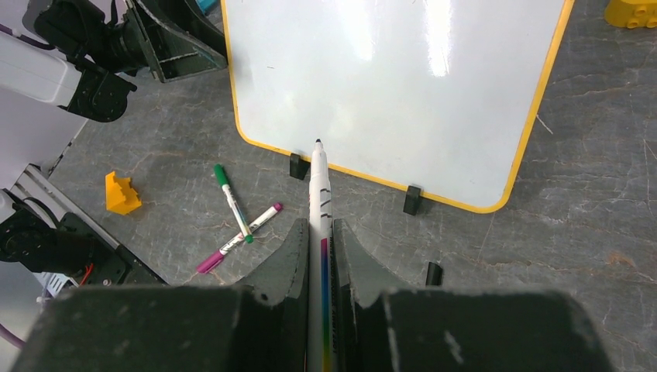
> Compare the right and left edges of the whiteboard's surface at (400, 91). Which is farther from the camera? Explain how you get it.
Normal (right, down, forward): (-0.52, 0.46, -0.72)
Result: Left
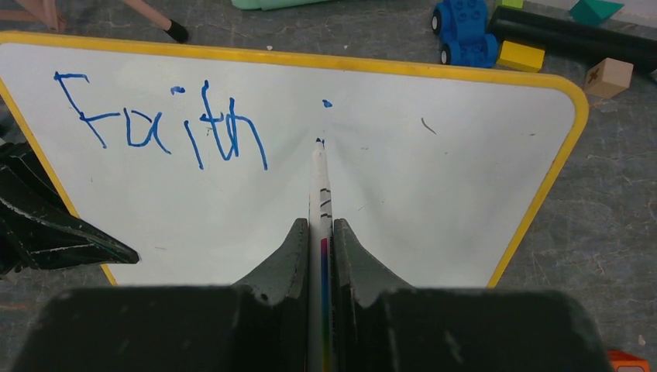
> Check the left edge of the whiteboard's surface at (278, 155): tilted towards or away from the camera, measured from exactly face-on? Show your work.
Normal (right, down, forward): (-0.13, 0.59, -0.79)
Result: Away
